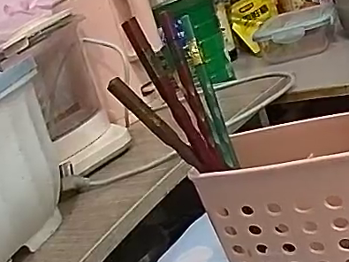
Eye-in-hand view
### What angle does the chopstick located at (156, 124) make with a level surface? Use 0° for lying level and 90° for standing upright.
66°

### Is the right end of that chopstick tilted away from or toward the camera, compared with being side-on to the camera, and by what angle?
21° away

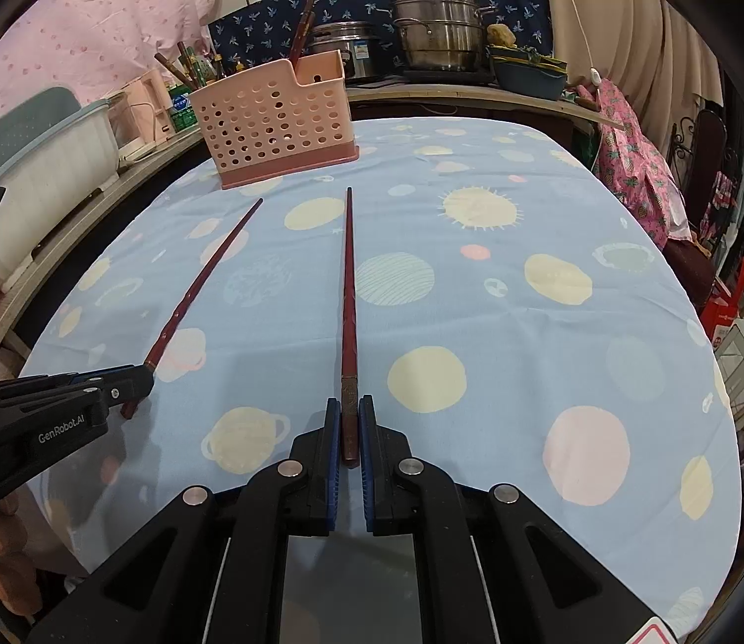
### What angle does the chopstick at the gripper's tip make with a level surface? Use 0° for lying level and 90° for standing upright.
1°

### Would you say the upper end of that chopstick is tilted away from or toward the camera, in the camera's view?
away

